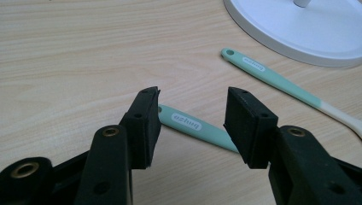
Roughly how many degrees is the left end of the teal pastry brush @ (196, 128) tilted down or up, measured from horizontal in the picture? 25° up.
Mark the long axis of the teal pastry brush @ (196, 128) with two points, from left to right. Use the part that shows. (156, 109) and (240, 148)
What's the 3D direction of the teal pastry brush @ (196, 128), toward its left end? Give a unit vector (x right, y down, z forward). [-0.91, -0.41, 0.08]
